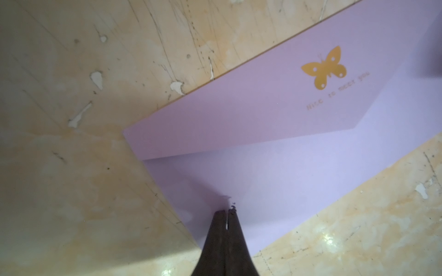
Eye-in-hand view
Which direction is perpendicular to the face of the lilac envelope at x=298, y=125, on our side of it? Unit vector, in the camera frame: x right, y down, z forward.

x=0.18, y=0.24, z=-0.95

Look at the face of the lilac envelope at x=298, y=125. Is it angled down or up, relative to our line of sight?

down

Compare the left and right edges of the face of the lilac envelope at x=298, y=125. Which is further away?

right

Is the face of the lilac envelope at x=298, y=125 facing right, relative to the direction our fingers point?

yes

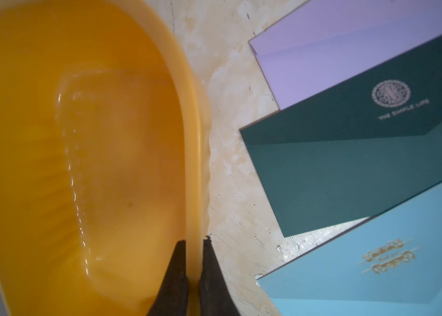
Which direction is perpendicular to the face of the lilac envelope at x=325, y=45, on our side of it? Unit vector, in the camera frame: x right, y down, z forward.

x=-0.13, y=0.14, z=-0.98

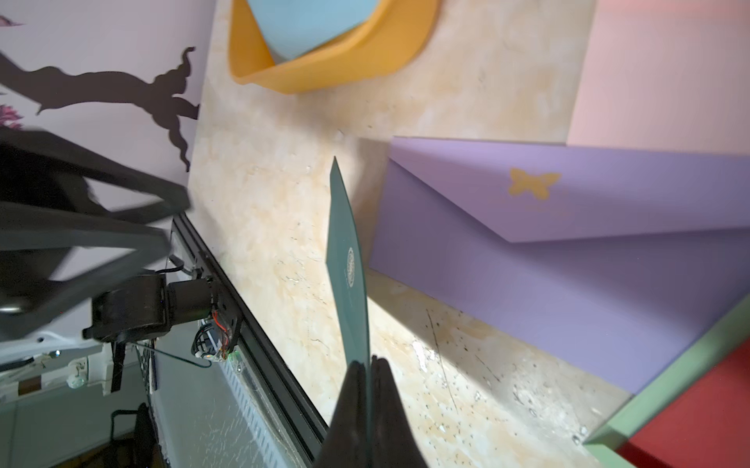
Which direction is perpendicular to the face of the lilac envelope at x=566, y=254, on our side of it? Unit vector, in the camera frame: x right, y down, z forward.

x=-0.62, y=-0.01, z=-0.79

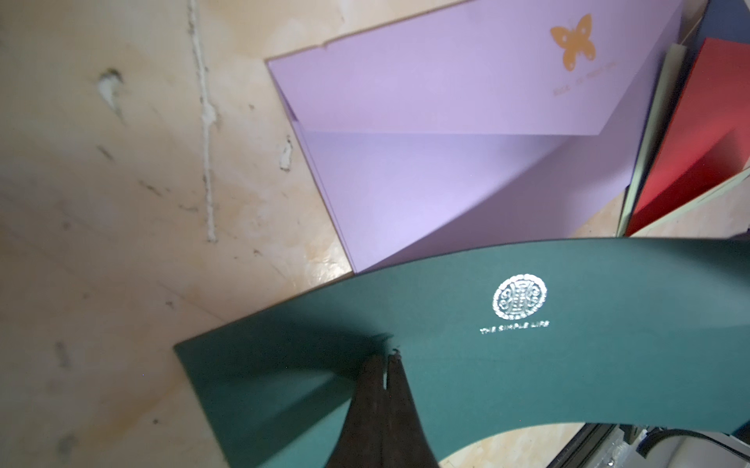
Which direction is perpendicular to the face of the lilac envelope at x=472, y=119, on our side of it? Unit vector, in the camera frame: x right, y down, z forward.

x=0.44, y=0.27, z=-0.86

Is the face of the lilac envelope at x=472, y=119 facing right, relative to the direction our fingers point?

yes

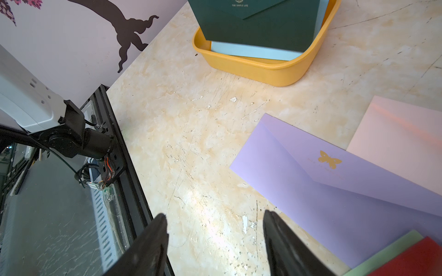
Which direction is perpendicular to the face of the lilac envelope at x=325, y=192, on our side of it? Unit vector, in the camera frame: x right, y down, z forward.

x=-0.38, y=-0.36, z=-0.85

